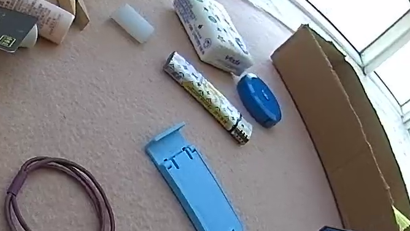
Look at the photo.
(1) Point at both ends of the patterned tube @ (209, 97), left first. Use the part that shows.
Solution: (168, 58) and (249, 139)
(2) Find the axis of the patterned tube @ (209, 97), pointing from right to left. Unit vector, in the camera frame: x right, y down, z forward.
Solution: (-0.71, -0.67, -0.24)
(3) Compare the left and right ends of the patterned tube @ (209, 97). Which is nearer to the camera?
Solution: left
